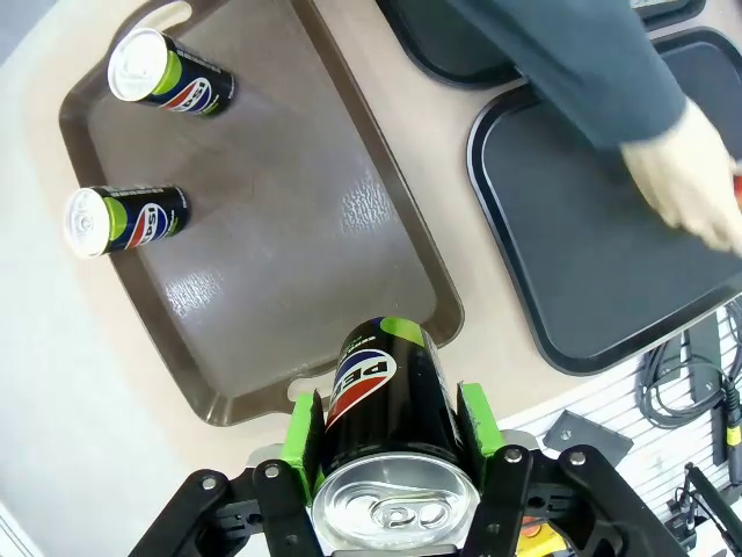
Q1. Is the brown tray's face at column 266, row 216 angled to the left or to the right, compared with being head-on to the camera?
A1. Left

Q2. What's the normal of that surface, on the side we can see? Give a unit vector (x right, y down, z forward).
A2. (-0.11, 0.25, -0.96)

